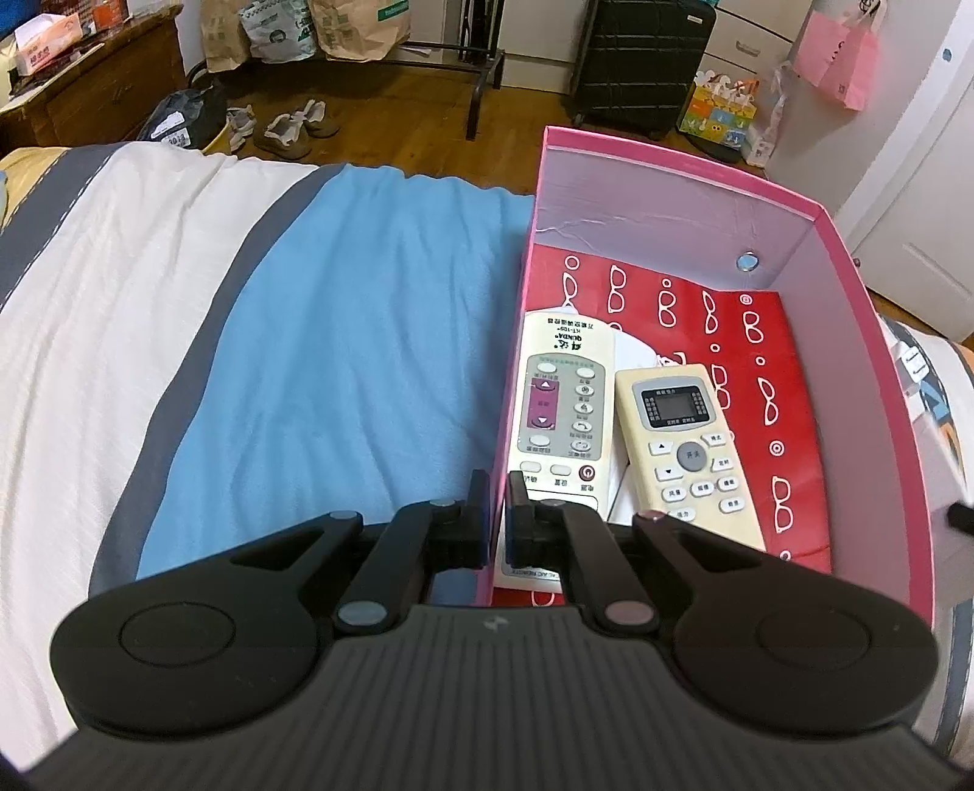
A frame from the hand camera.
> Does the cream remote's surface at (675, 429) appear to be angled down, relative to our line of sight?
No.
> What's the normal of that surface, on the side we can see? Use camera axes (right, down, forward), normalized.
(-0.04, -0.53, -0.84)
